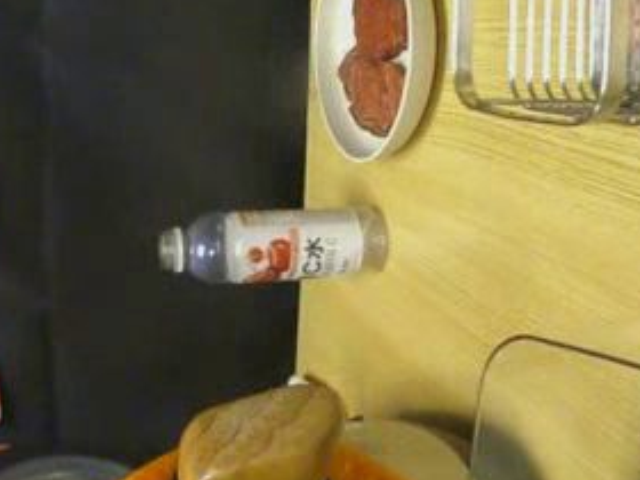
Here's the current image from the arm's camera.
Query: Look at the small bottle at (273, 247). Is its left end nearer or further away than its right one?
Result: nearer
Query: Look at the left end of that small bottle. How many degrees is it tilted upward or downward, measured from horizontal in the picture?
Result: 3° downward
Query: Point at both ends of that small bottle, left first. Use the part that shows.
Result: (158, 252) and (387, 240)
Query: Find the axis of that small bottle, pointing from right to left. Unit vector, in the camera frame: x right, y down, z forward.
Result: [-0.95, 0.06, -0.31]
